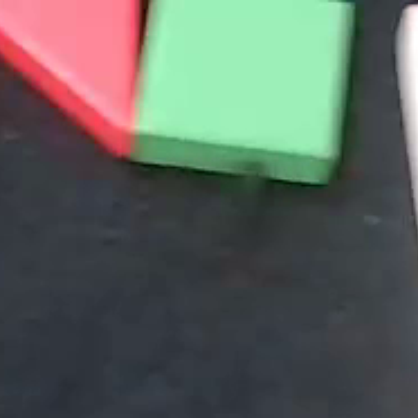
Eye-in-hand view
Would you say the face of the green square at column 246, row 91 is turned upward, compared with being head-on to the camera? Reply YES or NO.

YES

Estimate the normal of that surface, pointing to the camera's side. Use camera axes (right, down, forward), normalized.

(0.10, -0.55, -0.83)

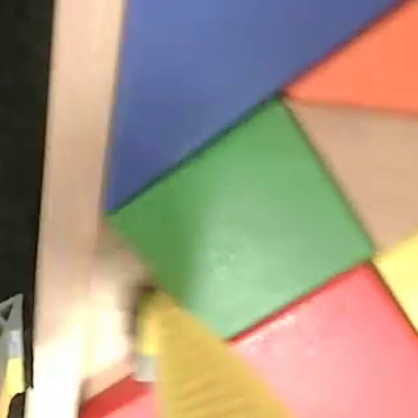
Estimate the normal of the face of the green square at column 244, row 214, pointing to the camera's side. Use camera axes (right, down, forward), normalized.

(0.17, 0.41, -0.90)

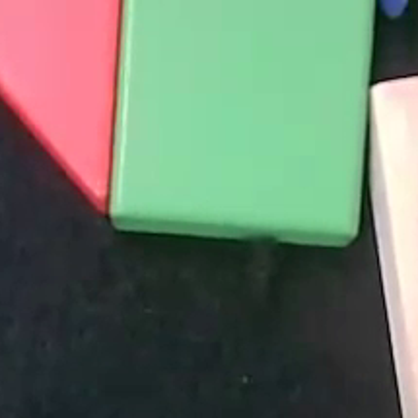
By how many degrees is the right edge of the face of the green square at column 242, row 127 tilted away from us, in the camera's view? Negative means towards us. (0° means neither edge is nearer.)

6

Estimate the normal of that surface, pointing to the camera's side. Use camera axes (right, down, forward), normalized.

(0.07, -0.19, -0.98)

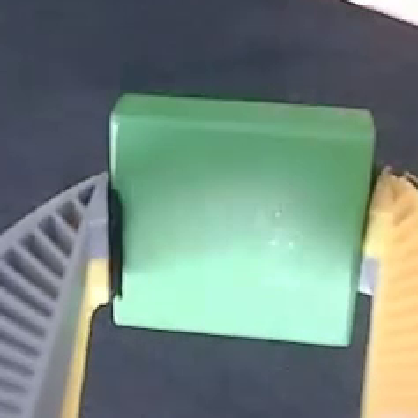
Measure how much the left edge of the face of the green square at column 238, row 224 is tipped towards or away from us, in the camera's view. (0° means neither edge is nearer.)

6° away

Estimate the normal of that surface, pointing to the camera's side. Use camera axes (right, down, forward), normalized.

(-0.12, 0.47, -0.87)

